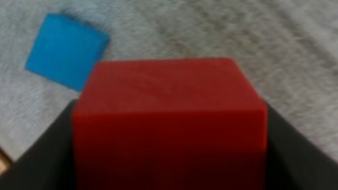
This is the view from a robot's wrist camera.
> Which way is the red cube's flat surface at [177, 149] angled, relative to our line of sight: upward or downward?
Down
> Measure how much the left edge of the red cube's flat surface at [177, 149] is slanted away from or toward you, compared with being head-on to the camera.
Toward by 6 degrees
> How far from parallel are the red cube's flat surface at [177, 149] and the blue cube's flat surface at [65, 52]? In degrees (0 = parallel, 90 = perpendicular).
8 degrees
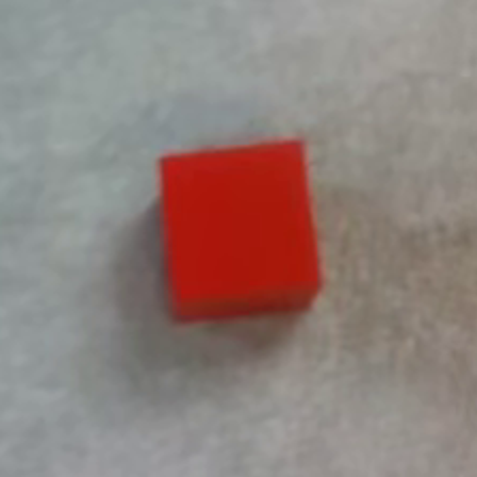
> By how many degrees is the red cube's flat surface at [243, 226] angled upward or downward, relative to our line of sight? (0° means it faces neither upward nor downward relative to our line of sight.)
Up by 13 degrees
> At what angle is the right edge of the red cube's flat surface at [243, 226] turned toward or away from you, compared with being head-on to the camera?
Away by 3 degrees
